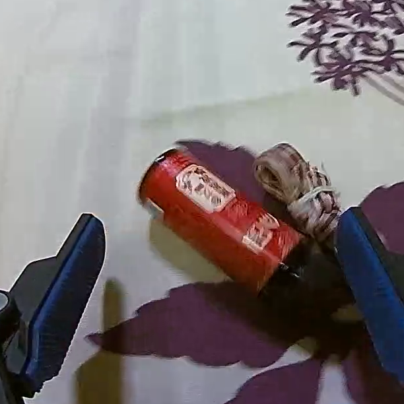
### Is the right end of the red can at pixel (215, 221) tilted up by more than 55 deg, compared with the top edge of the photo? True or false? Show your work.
Ends: right (281, 273); left (150, 166)
Result: False

